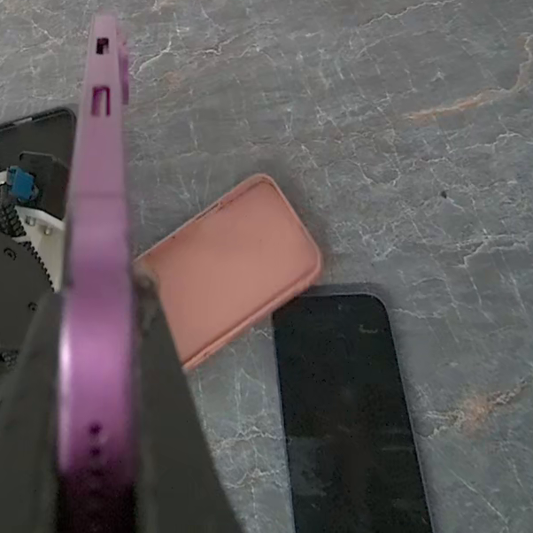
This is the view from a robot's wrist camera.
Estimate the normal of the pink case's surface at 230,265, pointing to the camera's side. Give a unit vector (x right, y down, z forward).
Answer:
[-0.15, -0.25, -0.96]
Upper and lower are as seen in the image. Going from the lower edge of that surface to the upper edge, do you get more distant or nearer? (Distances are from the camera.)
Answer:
more distant
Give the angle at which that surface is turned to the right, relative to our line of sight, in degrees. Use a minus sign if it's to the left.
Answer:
-12
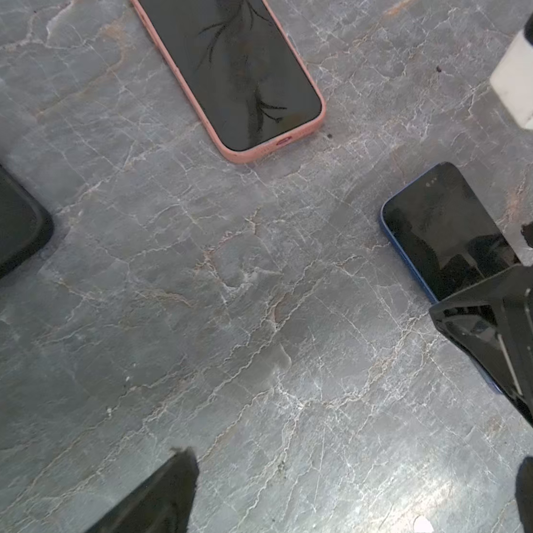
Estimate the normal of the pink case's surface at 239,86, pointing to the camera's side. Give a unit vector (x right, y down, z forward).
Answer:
[-0.01, -0.24, -0.97]
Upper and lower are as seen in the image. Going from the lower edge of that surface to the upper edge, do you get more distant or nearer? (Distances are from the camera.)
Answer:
more distant
